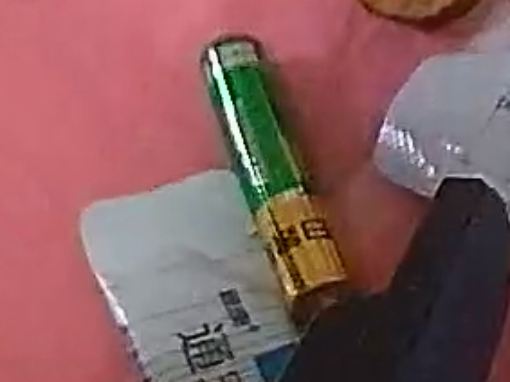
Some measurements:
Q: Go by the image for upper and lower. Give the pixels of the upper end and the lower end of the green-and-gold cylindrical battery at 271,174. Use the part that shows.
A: 224,37 and 323,309
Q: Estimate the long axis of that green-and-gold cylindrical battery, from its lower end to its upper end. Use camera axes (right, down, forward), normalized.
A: x=-0.29, y=-0.83, z=0.48
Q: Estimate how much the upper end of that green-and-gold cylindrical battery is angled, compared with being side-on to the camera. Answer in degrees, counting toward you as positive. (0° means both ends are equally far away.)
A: -30
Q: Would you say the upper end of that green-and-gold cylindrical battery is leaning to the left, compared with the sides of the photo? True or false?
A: True
